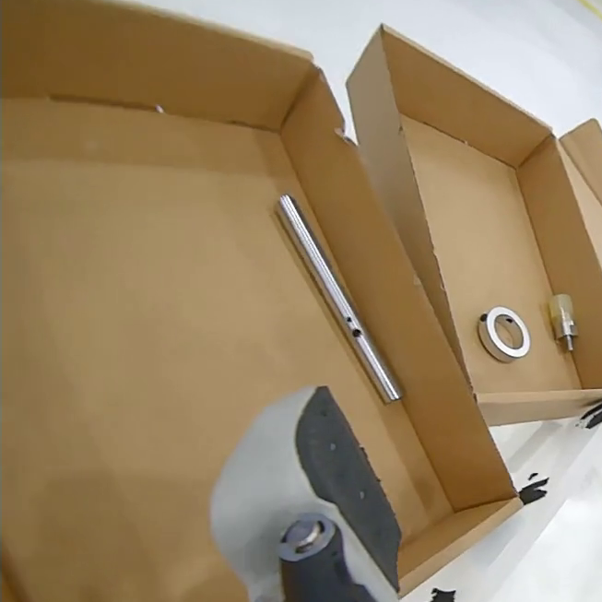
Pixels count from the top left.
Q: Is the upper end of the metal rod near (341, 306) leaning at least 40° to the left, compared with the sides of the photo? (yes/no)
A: No.
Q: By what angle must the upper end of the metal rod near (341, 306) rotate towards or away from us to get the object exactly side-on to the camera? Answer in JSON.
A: {"turn": "towards", "degrees": 18}
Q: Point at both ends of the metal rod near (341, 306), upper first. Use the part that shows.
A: (282, 195) and (394, 401)
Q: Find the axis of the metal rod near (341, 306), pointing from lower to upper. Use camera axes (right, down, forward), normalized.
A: [-0.40, -0.85, 0.34]
